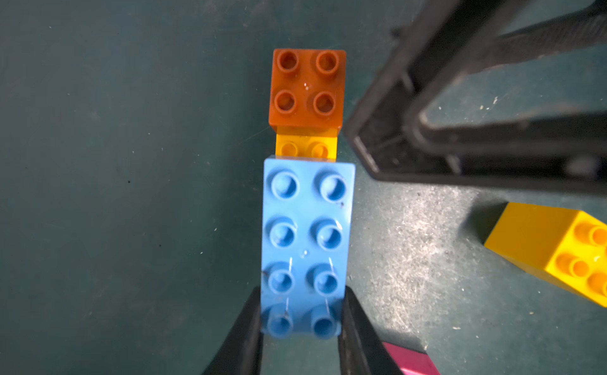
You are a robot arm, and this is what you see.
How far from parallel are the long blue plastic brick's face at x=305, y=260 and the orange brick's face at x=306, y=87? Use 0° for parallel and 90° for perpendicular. 4°
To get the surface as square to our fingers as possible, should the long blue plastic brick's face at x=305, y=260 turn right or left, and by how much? turn it 1° left
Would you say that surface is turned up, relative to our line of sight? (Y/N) N
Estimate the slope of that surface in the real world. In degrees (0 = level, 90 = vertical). 7°
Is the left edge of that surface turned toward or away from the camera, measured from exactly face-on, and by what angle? 2° toward the camera
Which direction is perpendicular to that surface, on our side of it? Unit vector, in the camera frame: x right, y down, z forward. x=0.02, y=0.13, z=-0.99
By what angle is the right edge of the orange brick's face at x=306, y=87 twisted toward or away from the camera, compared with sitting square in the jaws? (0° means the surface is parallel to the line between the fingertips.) 3° toward the camera
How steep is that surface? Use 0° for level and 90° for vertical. 3°
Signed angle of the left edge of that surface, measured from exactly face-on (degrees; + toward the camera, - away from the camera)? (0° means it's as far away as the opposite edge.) -1
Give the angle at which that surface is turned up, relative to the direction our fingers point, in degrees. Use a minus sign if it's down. 24
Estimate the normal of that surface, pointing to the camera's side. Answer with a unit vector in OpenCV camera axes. x=-0.03, y=0.08, z=-1.00
